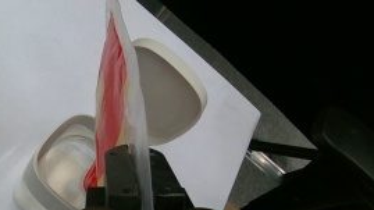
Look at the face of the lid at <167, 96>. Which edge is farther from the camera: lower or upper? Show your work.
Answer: Normal (right, down, forward): x=-0.28, y=0.50, z=-0.82
Result: lower
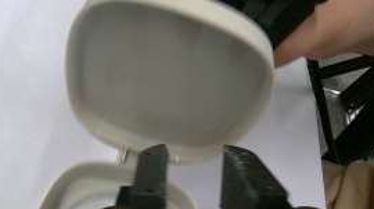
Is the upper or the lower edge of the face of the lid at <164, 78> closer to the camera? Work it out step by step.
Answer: Normal (right, down, forward): x=-0.14, y=0.69, z=-0.71
Result: upper
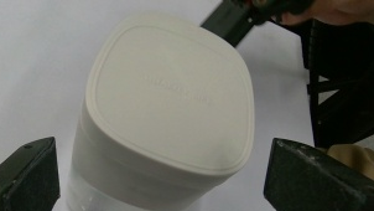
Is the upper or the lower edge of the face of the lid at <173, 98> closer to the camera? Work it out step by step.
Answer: Normal (right, down, forward): x=0.41, y=-0.58, z=-0.71
Result: lower
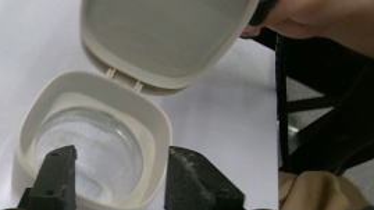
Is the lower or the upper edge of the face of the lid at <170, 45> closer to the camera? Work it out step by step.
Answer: Normal (right, down, forward): x=-0.24, y=0.61, z=-0.75
Result: upper
